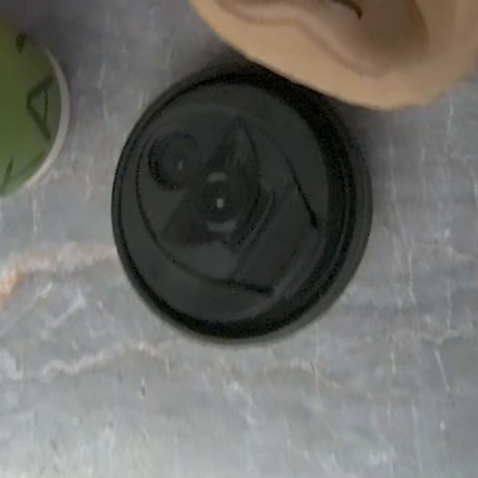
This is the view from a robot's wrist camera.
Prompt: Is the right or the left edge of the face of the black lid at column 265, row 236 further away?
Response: the left edge

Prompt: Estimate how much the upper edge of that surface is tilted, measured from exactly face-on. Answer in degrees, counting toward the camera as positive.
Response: -4

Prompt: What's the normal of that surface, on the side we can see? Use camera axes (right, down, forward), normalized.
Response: x=-0.31, y=-0.06, z=-0.95

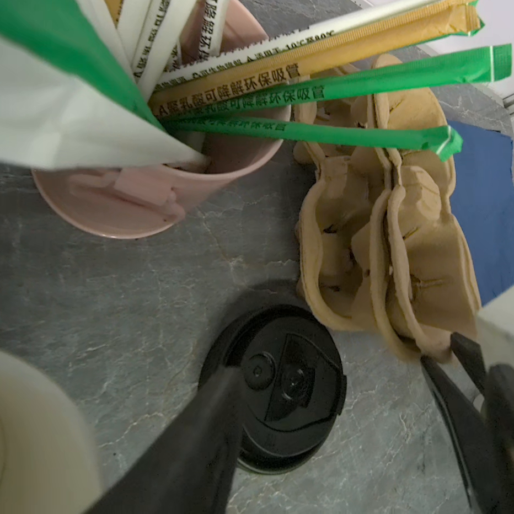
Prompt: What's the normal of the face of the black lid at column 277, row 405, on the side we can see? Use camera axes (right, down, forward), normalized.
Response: x=0.34, y=-0.26, z=-0.90

